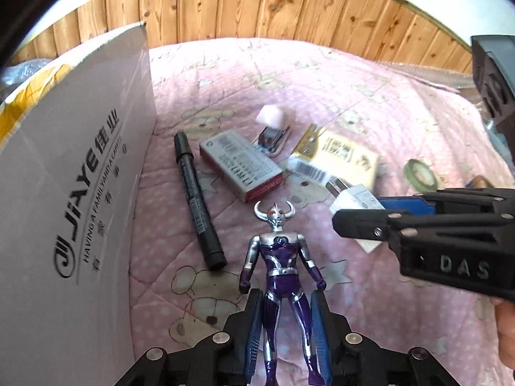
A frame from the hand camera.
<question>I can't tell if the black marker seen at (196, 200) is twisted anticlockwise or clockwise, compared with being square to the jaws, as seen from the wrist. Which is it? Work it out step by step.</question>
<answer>Ends: upper (179, 131); lower (218, 269)
Axis, lower to upper (right, down, forward): (-0.37, -0.77, 0.52)
Fingers: (0.11, -0.06, 0.99)
Result: Anticlockwise.</answer>
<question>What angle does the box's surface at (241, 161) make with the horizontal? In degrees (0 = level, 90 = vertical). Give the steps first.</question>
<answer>Normal (right, down, forward): (-0.01, -0.55, -0.83)
Up: (0.07, -0.58, -0.81)
Result: 5 degrees.</answer>
